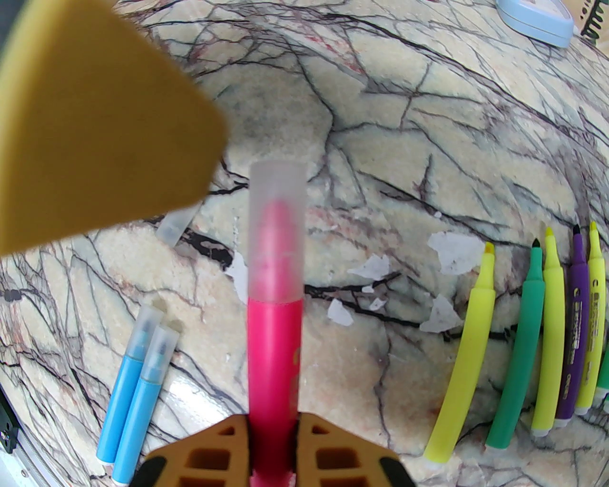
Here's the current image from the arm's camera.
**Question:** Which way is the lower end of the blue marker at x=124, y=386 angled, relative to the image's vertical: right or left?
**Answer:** Left

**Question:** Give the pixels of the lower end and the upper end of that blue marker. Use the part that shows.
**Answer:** x=104, y=464 and x=151, y=306

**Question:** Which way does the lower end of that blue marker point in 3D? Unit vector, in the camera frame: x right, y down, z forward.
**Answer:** x=-0.35, y=0.92, z=-0.19

